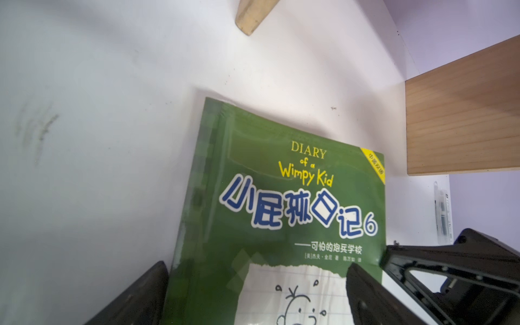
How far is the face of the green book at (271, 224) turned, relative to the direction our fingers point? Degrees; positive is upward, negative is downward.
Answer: 35
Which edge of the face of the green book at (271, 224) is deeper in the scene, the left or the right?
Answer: right
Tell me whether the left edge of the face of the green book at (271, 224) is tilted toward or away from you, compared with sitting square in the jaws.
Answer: toward
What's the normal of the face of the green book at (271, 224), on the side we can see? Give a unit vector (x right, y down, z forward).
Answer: x=0.39, y=-0.15, z=-0.91
